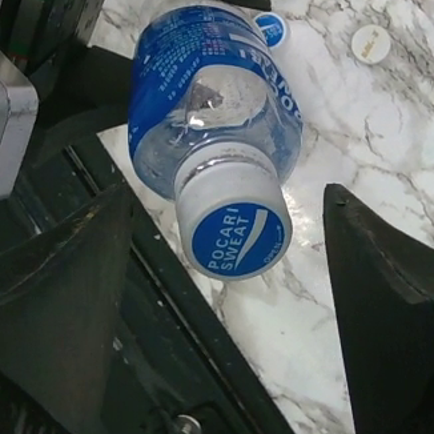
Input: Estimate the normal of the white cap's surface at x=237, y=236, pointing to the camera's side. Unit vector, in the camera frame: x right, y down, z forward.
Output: x=0.11, y=0.58, z=-0.81
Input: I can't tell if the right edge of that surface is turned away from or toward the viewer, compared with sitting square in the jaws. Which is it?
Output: Away
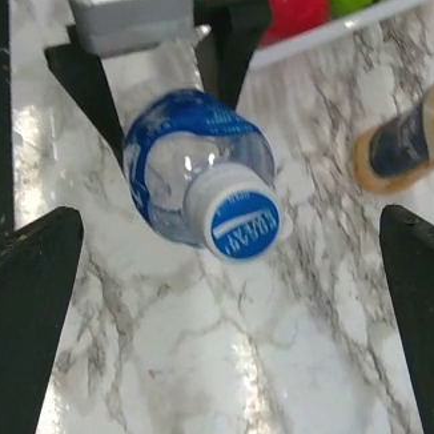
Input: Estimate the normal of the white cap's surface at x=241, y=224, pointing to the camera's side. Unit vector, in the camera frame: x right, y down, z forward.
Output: x=0.21, y=0.34, z=-0.92
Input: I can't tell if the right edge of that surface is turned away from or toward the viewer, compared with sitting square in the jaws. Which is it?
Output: Away
